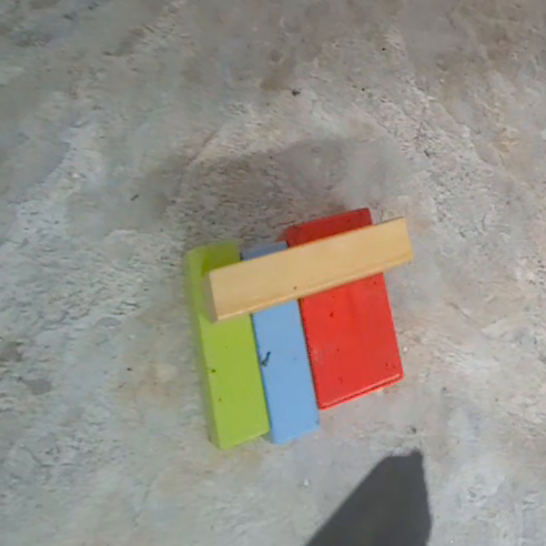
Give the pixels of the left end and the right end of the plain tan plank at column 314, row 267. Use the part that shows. column 208, row 300 and column 410, row 237
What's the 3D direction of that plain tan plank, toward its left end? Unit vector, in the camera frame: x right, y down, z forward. (-0.96, 0.24, -0.16)
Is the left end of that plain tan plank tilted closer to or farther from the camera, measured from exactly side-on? closer to the camera
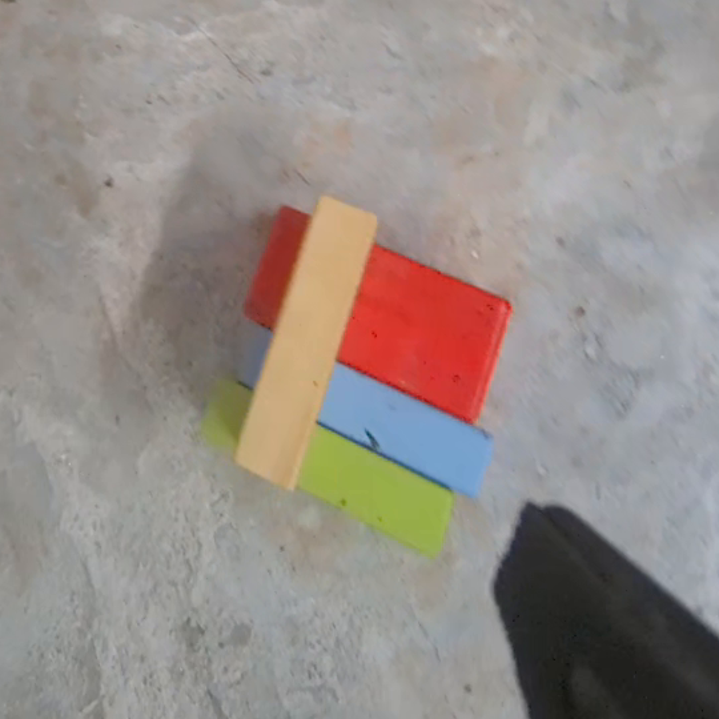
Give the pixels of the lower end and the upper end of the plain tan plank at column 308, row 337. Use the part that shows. column 264, row 478 and column 349, row 204
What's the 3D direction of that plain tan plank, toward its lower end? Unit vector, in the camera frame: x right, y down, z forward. (-0.34, 0.94, 0.03)
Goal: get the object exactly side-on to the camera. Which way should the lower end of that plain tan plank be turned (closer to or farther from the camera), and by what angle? turn it 2 degrees closer to the camera
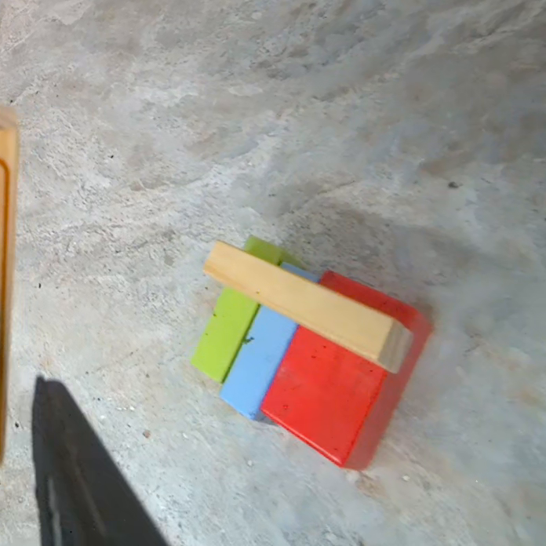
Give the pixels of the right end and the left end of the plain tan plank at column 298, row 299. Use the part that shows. column 406, row 354 and column 210, row 253
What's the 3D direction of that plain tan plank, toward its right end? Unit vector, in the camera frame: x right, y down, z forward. (0.85, 0.39, -0.36)
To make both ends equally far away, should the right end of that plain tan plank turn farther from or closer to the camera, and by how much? turn it 19 degrees farther from the camera
